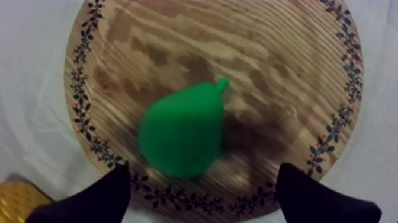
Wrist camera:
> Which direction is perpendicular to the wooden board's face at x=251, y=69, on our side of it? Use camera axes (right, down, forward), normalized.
x=-0.12, y=0.06, z=-0.99
